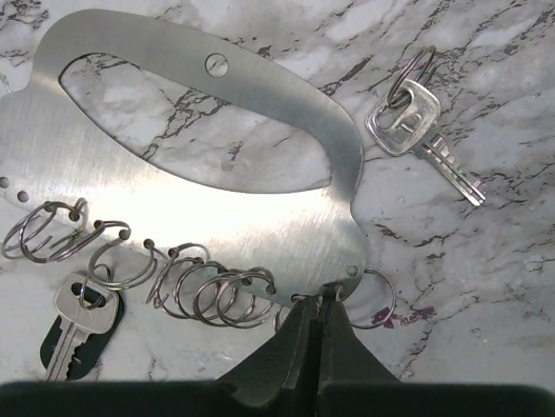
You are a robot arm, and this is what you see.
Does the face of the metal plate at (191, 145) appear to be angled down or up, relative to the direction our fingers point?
up
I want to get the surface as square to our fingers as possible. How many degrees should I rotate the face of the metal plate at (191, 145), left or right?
turn it 1° right
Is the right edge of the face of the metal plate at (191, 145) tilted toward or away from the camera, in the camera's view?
toward the camera
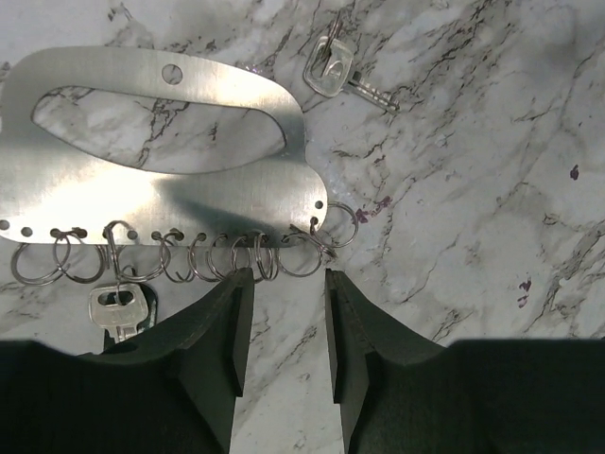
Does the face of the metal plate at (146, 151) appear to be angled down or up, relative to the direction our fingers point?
up
